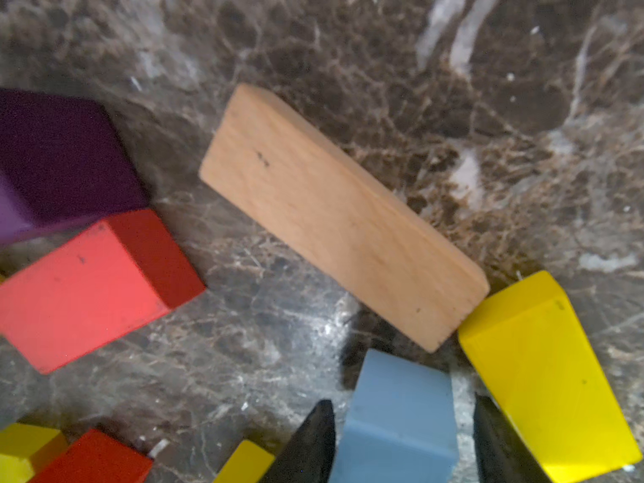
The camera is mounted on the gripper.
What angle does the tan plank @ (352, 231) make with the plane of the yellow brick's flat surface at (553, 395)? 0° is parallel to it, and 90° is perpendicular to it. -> 0°
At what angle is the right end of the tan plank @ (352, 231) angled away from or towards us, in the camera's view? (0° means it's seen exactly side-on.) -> towards by 3°
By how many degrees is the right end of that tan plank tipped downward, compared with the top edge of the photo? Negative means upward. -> 39
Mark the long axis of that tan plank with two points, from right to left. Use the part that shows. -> (466, 323) and (214, 118)
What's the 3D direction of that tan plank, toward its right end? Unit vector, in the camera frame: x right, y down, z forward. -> x=0.79, y=0.60, z=-0.11
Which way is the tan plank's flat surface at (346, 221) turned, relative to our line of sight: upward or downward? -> down
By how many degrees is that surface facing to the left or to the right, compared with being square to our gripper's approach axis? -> left by 5°
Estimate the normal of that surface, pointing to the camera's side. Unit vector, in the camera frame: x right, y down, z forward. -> x=-0.35, y=0.30, z=-0.89
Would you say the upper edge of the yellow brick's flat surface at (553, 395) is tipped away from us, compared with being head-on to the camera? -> no
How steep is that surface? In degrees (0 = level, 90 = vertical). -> 1°
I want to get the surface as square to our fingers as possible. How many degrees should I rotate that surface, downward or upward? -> turn it down by 8°
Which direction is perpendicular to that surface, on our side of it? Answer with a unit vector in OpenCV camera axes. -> x=-0.34, y=0.28, z=-0.89
